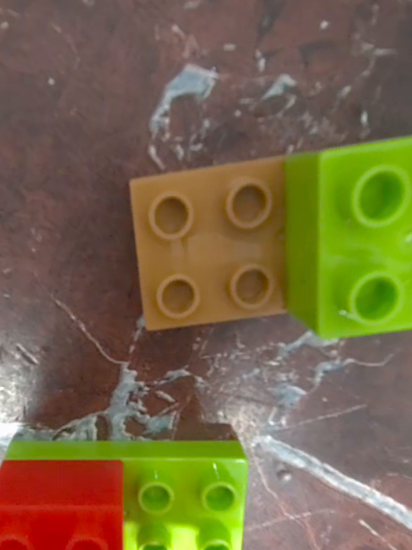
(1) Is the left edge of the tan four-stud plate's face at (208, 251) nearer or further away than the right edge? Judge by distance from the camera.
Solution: nearer
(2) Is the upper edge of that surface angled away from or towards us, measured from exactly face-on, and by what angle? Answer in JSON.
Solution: {"direction": "towards", "degrees": 7}
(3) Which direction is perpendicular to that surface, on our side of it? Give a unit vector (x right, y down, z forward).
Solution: x=0.14, y=0.16, z=-0.98
